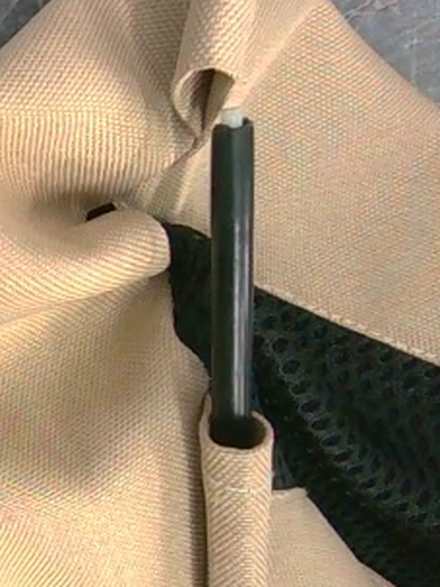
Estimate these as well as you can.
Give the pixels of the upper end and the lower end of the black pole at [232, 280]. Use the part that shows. [233, 110] and [231, 446]
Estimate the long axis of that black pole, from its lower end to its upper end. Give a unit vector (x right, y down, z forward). [-0.01, -0.96, -0.28]
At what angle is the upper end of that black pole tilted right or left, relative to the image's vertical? 0 degrees.
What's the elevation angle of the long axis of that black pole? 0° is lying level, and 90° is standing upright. 8 degrees.
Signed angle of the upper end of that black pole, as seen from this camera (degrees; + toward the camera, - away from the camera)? 16
